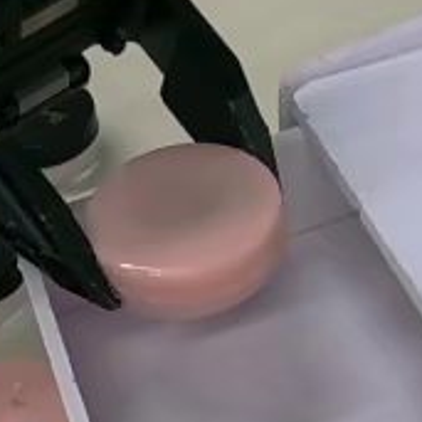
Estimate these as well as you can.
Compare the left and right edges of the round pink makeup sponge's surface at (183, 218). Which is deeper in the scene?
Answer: the left edge
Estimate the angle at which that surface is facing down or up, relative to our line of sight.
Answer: up by 46 degrees
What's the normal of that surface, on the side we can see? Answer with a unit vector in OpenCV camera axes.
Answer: (-0.08, -0.72, -0.69)
